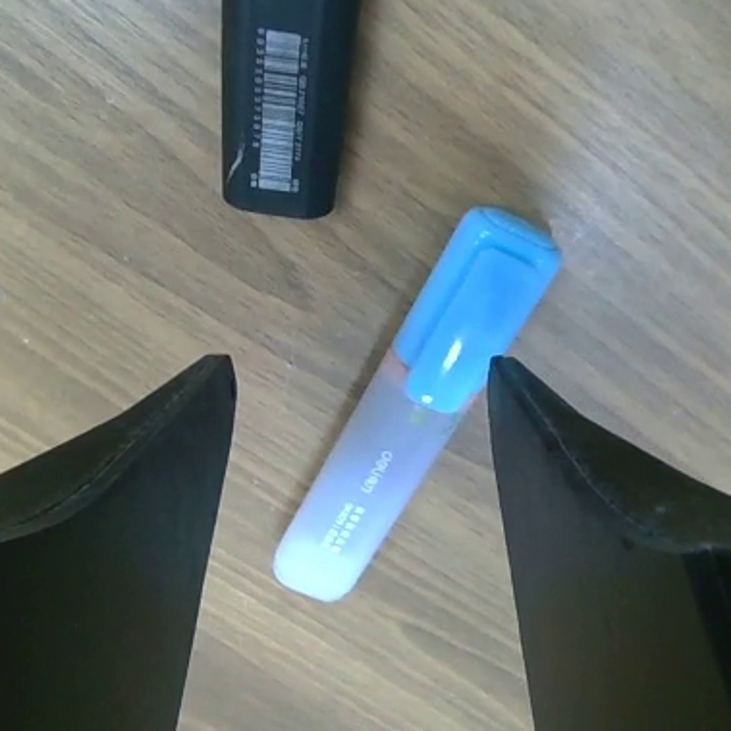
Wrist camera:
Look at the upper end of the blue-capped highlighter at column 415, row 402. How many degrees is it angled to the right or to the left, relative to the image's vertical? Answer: To the right by 31 degrees
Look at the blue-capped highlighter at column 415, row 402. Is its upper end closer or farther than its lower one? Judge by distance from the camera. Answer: Closer
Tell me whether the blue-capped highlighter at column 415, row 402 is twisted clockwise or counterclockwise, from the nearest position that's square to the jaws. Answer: Clockwise
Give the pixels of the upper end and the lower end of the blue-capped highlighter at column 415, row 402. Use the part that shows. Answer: column 524, row 221 and column 299, row 594
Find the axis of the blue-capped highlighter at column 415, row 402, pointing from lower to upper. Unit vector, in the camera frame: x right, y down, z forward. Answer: (0.40, -0.73, -0.55)
